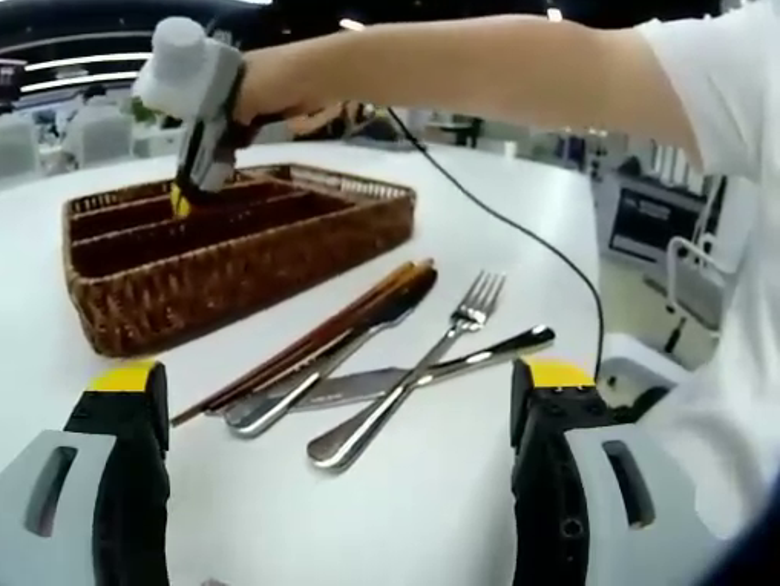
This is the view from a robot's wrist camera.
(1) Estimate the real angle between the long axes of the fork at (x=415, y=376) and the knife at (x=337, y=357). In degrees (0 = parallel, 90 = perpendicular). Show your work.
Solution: Ends: upper (x=500, y=273); lower (x=316, y=465)
Axis, lower to upper (right, down, forward): [0.55, -0.37, 0.75]
Other ends: right (x=437, y=273); left (x=231, y=429)
Other axis, left to right: [0.51, -0.39, 0.77]
Result: 3°.
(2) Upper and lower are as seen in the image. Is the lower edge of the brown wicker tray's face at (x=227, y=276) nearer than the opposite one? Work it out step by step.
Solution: Normal (right, down, forward): [0.81, 0.31, -0.49]
Result: No.
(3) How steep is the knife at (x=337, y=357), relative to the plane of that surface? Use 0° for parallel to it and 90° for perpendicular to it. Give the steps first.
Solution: Ends: right (x=437, y=273); left (x=231, y=429)
Axis, left to right (right, down, forward): [0.51, -0.39, 0.77]
Other normal: [0.81, 0.31, -0.49]
Result: 5°.
